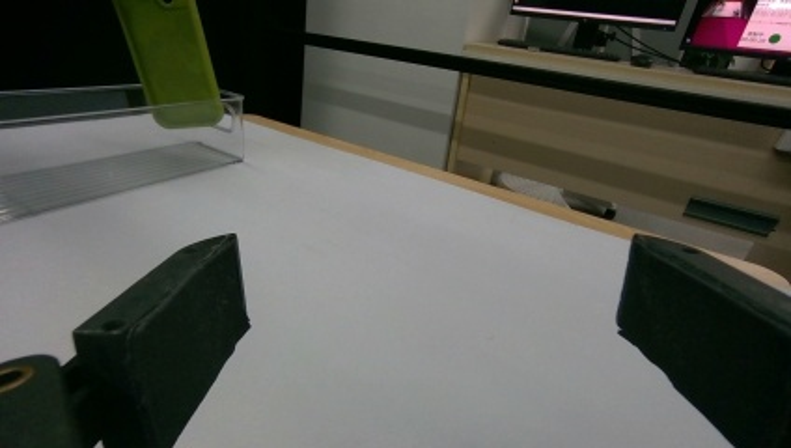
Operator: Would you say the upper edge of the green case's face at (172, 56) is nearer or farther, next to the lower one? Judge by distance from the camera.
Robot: nearer
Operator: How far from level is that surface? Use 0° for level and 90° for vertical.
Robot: 87°
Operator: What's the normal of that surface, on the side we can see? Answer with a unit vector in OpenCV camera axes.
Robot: x=0.24, y=0.50, z=-0.83
